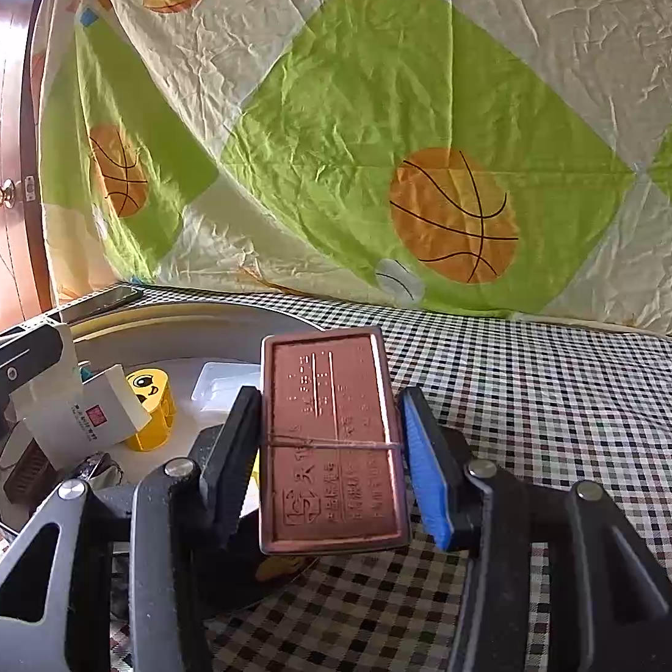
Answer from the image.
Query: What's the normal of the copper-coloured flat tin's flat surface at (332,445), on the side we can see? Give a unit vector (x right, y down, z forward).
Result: (-0.07, -0.55, -0.83)
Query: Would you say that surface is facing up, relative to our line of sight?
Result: yes
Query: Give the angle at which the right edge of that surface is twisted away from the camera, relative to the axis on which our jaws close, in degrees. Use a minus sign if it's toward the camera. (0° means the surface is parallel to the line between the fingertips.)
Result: -5
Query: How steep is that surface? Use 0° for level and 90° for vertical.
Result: 31 deg
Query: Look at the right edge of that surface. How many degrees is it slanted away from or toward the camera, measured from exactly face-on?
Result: toward the camera by 4 deg
